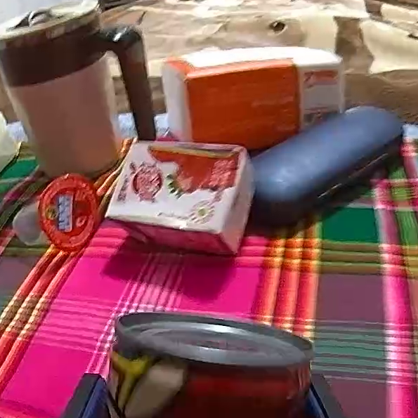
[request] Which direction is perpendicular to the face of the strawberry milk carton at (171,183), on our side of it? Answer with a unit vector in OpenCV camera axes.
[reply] (-0.24, -0.38, -0.89)
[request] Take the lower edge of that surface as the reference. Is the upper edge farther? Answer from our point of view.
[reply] Yes.
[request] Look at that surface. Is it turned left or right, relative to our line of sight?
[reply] Left.
